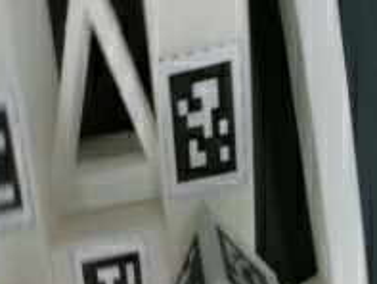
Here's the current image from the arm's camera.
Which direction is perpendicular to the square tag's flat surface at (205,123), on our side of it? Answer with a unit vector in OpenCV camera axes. x=0.01, y=0.21, z=-0.98
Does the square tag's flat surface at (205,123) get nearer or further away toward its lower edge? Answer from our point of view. Further away
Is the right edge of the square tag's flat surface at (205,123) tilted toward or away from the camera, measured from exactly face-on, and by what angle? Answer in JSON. {"direction": "away", "degrees": 4}
